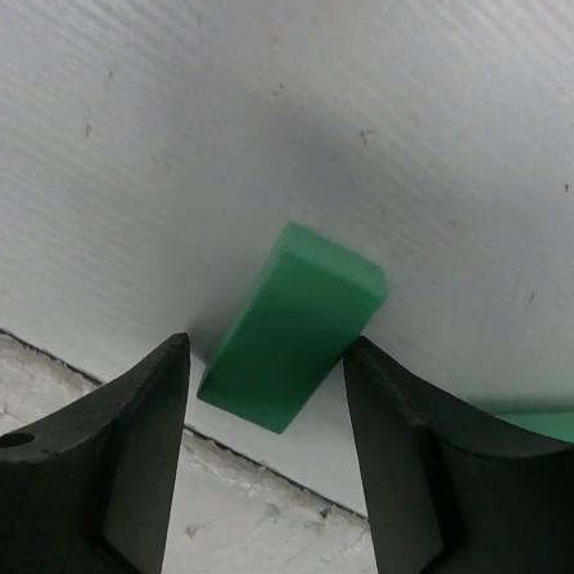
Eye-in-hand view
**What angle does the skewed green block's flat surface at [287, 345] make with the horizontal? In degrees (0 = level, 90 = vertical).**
2°

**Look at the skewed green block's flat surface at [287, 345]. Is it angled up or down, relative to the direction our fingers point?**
up

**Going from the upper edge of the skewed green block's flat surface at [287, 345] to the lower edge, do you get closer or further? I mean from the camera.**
further

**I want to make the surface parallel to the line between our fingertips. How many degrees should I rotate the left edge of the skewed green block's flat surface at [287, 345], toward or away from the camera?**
turn it toward the camera by 4°

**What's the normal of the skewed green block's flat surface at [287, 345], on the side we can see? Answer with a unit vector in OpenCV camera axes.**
x=-0.05, y=0.53, z=-0.85

